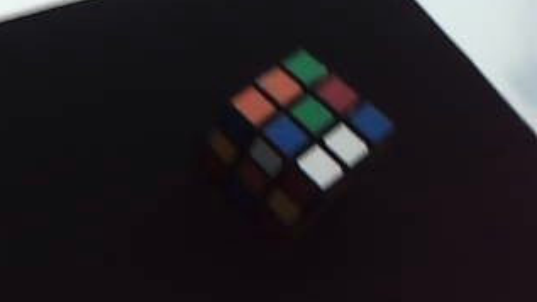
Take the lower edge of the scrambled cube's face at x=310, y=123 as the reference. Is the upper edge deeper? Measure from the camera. Yes
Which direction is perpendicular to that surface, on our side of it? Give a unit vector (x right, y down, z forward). x=0.31, y=-0.48, z=-0.82
